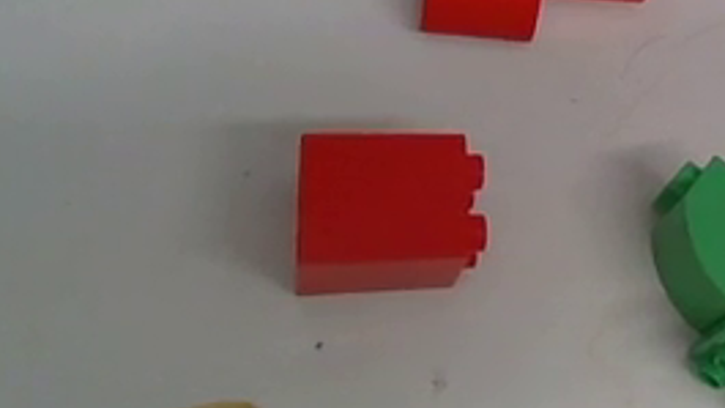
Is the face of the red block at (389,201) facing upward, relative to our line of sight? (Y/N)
Y
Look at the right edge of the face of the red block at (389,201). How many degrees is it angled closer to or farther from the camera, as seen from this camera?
farther by 4 degrees
